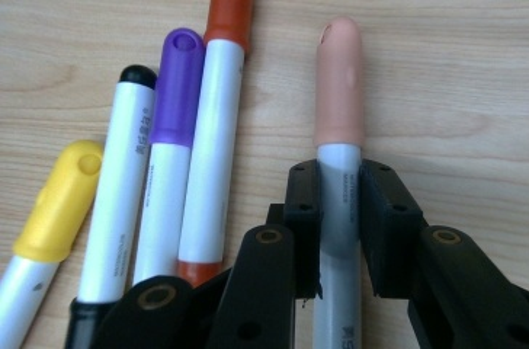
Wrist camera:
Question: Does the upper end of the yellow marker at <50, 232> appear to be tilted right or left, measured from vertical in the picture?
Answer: Right

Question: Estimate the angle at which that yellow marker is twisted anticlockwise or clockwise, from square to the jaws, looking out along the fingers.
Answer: Clockwise by 20 deg

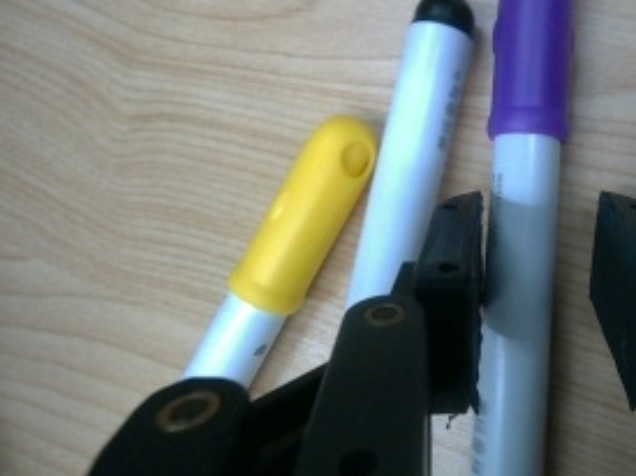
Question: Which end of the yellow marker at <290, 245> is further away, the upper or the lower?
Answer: The lower end

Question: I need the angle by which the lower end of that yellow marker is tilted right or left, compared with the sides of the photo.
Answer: Left by 30 deg

